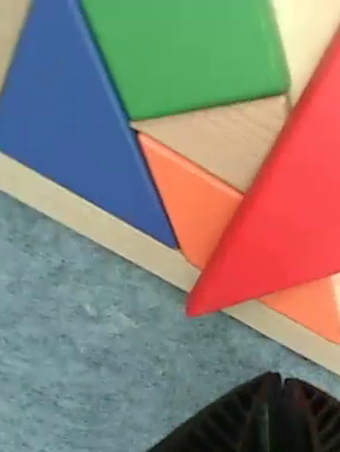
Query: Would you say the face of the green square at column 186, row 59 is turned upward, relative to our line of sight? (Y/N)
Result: N
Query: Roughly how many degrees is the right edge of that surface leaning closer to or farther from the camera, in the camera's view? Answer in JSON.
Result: {"direction": "closer", "degrees": 17}
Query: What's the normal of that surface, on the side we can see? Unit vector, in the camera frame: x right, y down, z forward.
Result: [-0.30, 0.50, -0.81]
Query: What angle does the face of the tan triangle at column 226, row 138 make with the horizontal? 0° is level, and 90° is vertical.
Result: 2°
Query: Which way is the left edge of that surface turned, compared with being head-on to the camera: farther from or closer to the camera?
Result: farther
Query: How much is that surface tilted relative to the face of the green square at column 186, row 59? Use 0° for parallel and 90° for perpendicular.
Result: 3°
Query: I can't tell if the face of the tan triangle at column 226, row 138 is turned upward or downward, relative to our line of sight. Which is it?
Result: down
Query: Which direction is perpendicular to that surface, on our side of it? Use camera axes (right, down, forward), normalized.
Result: [-0.24, 0.52, -0.82]
